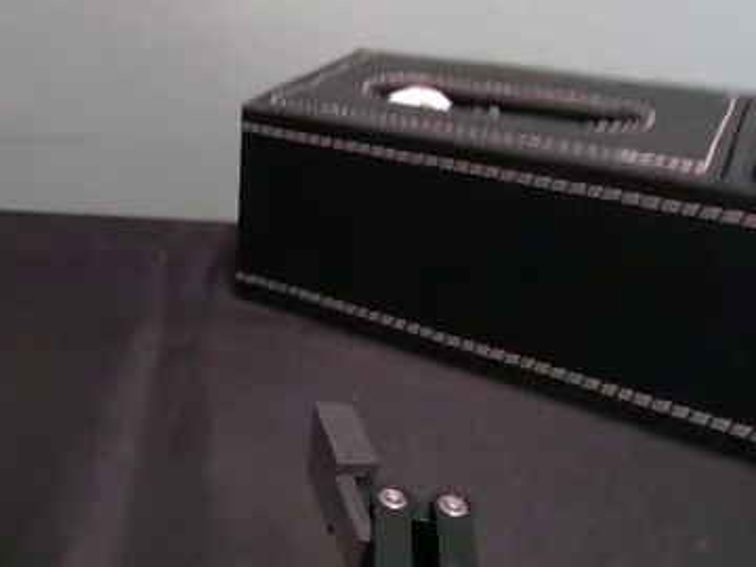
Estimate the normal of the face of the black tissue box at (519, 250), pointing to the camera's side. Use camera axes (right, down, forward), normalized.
x=-0.39, y=0.43, z=-0.81
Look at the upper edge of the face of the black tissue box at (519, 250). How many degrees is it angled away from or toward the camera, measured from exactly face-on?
toward by 25 degrees
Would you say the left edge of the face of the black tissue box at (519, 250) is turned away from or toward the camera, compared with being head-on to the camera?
away
